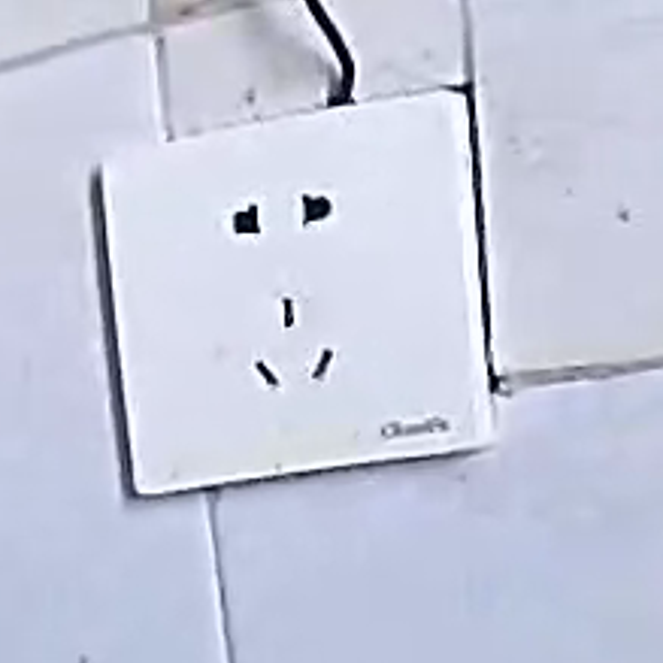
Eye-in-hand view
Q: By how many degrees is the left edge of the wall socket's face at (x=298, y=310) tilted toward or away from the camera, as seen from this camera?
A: 25° away
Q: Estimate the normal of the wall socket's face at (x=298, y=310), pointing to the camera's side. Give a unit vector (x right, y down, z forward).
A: [-0.41, -0.03, -0.91]
